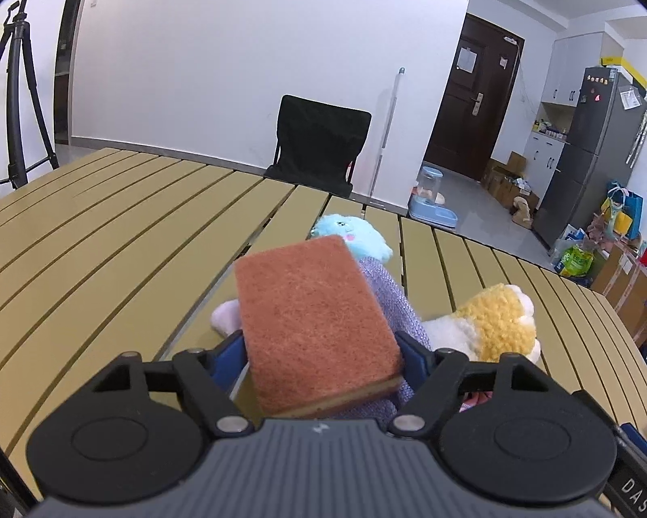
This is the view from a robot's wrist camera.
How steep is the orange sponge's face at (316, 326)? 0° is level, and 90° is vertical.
18°
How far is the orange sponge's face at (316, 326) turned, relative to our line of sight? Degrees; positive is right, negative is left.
-3
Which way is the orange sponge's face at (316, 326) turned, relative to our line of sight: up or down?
Up
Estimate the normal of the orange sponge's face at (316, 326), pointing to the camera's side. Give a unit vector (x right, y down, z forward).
(-0.03, -0.70, -0.72)
